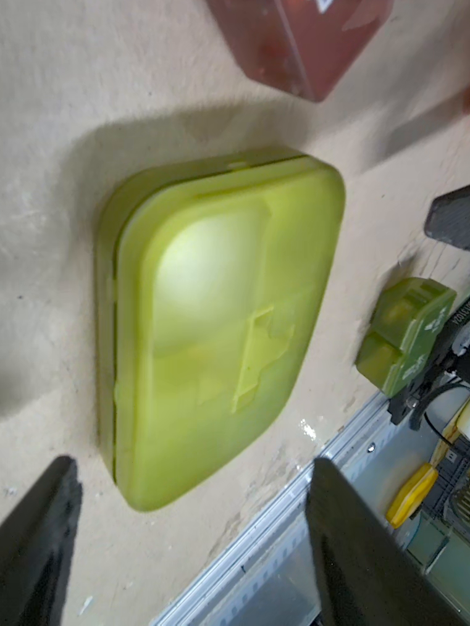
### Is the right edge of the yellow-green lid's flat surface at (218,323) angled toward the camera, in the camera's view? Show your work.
Normal (right, down, forward): [0.66, 0.53, -0.54]
Result: Nope.

